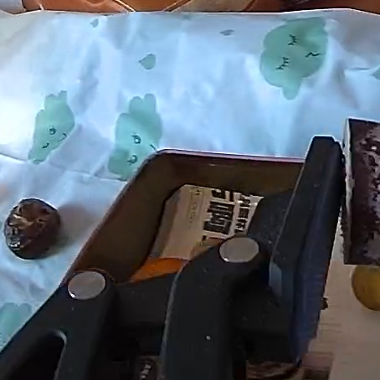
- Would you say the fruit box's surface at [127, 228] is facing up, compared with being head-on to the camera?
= Nope
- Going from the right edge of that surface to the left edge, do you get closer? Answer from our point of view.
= Yep
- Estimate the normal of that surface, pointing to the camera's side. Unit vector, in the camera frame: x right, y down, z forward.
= (0.88, 0.14, -0.46)
